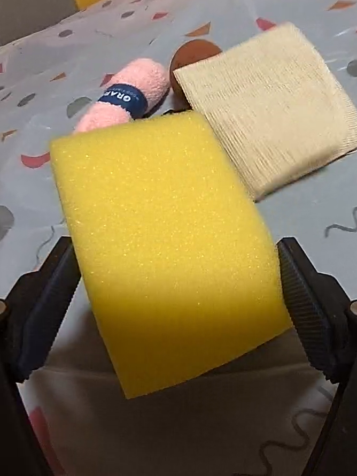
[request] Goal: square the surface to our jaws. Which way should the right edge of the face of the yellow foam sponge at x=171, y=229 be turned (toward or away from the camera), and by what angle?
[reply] turn it 8 degrees toward the camera
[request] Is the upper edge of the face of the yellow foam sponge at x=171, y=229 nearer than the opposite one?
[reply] no
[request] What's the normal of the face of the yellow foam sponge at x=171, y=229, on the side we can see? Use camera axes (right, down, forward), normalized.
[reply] x=0.14, y=-0.40, z=-0.91
